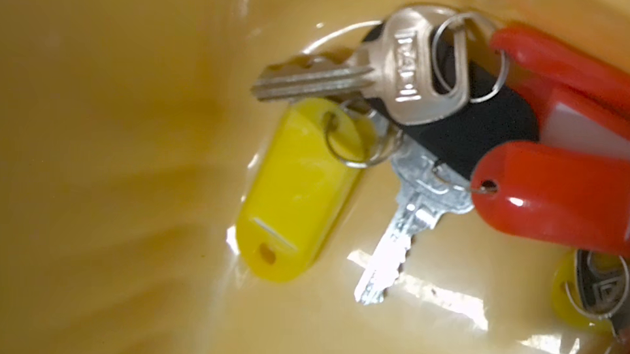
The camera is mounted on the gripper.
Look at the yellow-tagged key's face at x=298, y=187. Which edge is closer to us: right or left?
right
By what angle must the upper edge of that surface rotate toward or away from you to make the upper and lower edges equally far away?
turn it away from me by 22°
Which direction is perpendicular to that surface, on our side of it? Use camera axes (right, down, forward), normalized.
[-0.45, 0.31, -0.84]
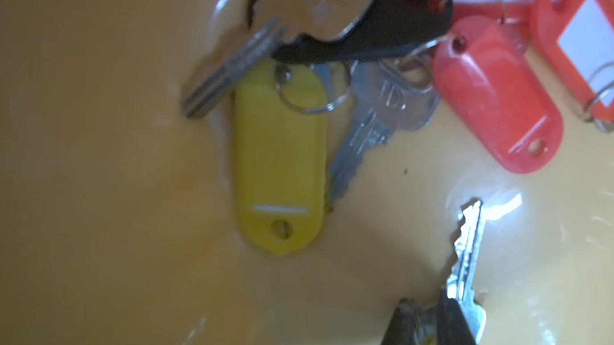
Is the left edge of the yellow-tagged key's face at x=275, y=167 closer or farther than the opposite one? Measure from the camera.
farther
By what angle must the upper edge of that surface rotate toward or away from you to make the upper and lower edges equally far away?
turn it away from me by 17°
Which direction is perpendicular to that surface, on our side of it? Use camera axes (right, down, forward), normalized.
[-0.15, 0.30, -0.94]
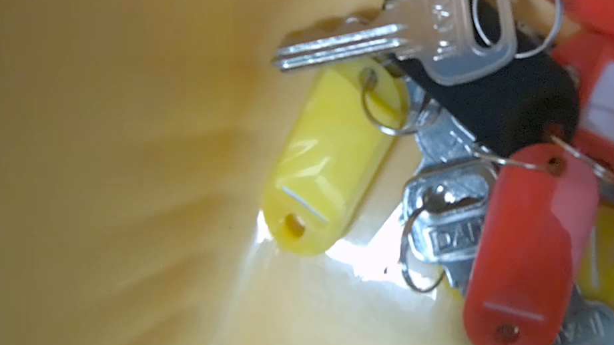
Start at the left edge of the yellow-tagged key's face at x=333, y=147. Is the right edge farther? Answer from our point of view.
no
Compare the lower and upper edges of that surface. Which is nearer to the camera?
upper
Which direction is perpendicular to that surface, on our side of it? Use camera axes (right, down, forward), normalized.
[-0.47, 0.31, -0.83]
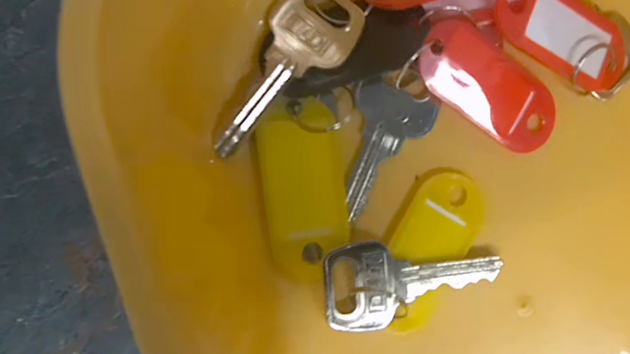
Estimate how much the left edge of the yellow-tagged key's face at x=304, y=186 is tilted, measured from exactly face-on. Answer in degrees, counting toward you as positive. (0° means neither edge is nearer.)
2
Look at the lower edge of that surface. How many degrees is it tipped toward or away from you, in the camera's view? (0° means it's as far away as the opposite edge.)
away by 2°
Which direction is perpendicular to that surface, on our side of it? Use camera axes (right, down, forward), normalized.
[0.04, 0.03, -1.00]
